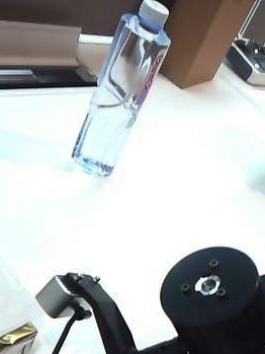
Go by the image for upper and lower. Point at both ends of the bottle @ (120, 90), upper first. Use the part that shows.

(156, 1) and (87, 172)

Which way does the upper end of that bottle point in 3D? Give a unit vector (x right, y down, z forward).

x=0.37, y=-0.75, z=-0.55

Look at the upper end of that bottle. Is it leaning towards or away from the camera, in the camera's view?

Towards

